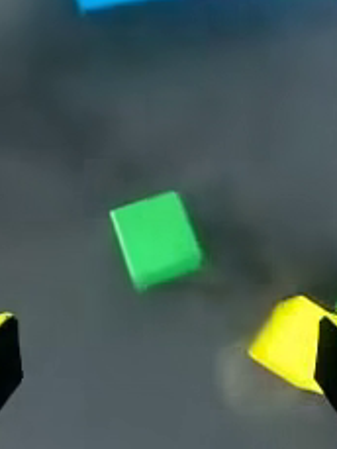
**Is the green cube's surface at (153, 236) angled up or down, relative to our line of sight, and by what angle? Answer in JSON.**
{"direction": "up", "degrees": 8}

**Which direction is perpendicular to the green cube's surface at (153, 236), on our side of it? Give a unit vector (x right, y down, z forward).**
[0.01, -0.17, -0.98]

